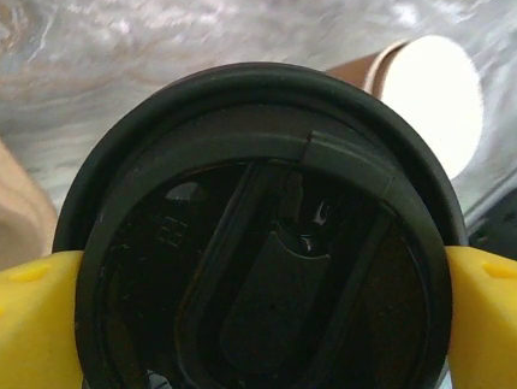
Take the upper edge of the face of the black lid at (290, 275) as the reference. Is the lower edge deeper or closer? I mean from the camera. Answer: deeper
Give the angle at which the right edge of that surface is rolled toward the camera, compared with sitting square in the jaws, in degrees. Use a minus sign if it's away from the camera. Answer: -3
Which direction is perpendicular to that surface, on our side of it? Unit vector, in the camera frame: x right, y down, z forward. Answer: (0.04, 0.29, -0.95)
